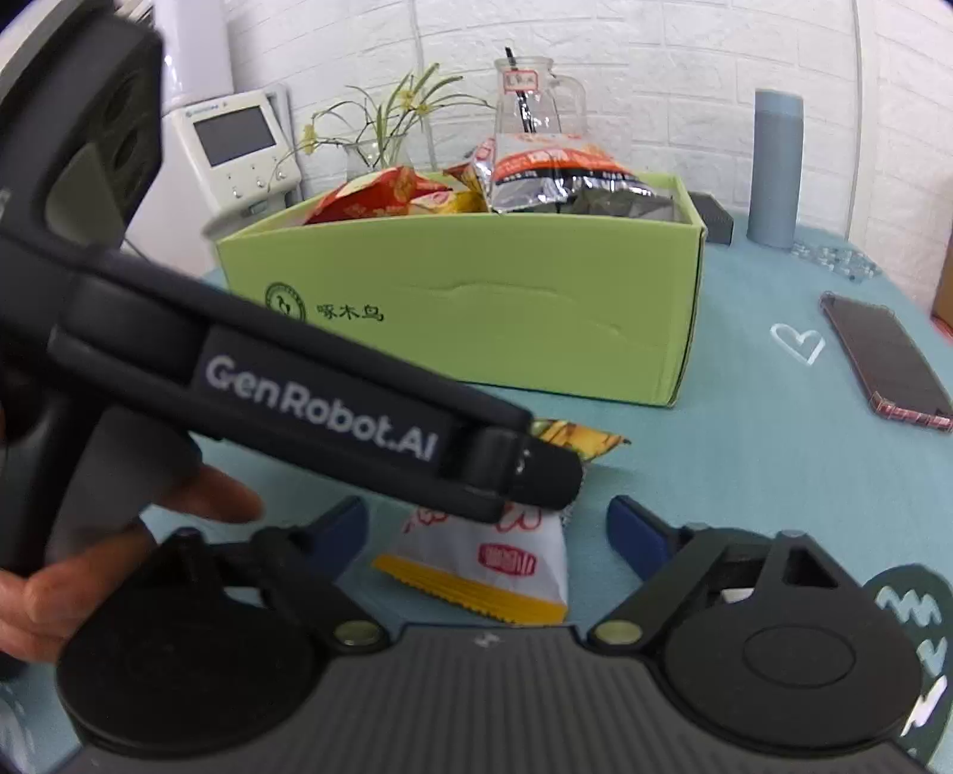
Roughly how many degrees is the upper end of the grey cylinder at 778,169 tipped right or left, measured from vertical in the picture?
Right by 5°.
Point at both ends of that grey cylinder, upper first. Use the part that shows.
781,92 and 769,246
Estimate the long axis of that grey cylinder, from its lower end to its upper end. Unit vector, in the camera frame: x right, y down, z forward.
x=-0.10, y=-0.81, z=-0.58
